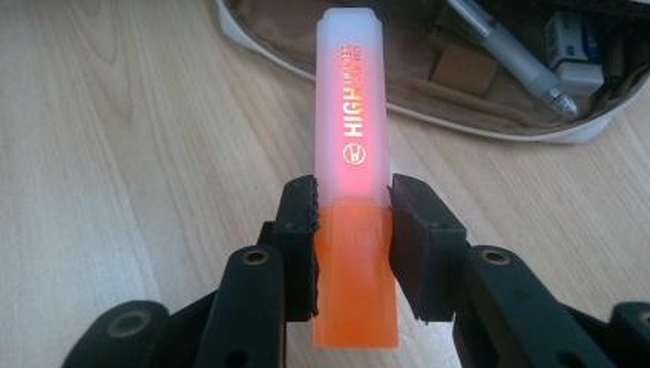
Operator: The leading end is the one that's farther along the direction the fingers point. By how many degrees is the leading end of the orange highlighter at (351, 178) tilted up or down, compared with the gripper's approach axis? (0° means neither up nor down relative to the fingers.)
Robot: up by 53 degrees
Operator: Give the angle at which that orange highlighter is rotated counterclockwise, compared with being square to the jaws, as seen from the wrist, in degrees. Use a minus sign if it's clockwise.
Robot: 1
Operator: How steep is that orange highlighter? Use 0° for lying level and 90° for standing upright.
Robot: 1 degree
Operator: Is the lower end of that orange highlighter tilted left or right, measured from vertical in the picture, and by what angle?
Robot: right by 2 degrees
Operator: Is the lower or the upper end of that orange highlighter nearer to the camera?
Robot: lower
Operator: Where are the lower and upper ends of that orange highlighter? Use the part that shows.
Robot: (357, 347) and (345, 7)
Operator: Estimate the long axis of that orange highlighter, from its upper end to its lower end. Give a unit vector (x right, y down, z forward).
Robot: (0.01, 0.94, -0.33)
